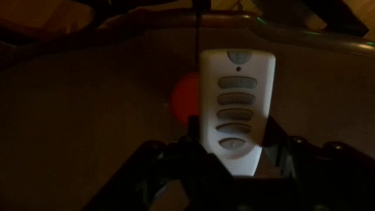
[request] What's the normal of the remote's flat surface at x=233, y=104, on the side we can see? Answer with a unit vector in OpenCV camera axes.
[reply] (-0.02, 0.38, -0.92)
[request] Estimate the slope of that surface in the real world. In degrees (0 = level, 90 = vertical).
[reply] 9°
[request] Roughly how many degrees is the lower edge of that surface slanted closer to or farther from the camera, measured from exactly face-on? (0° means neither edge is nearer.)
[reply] farther from the camera by 23°
